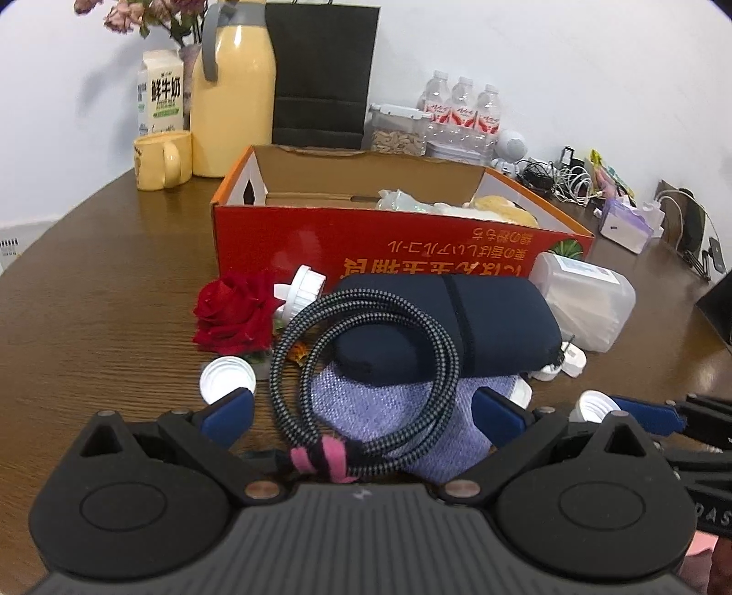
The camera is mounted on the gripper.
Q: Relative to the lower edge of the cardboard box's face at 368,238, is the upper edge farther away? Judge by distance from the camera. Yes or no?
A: No.
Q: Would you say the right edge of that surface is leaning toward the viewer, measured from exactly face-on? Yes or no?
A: No.
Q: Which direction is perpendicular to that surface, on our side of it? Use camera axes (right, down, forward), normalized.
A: x=0.19, y=0.61, z=-0.77
